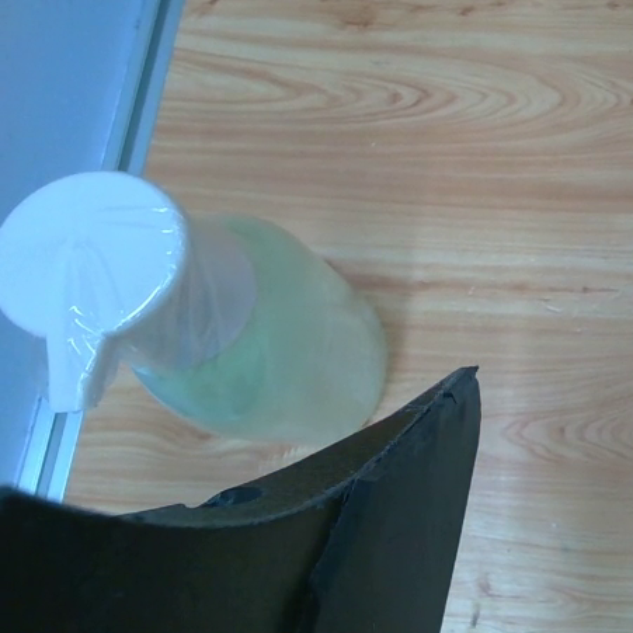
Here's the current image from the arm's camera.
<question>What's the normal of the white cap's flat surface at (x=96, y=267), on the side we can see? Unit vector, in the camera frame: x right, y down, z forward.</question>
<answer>(-0.27, -0.23, -0.94)</answer>
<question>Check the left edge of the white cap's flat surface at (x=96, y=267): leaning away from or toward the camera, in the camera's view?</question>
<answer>away from the camera</answer>
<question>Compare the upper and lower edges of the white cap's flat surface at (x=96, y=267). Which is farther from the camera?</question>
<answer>the upper edge</answer>
